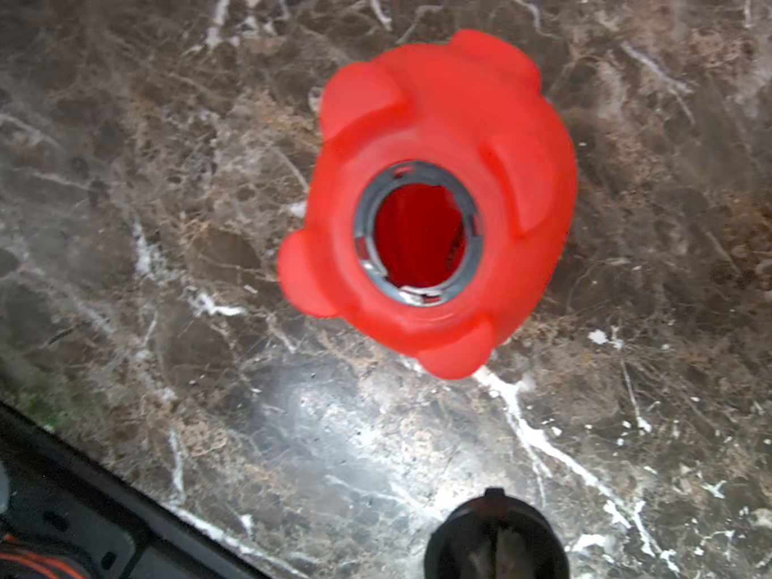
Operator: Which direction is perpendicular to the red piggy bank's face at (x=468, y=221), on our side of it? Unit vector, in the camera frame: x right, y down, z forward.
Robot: x=-0.32, y=0.10, z=-0.94
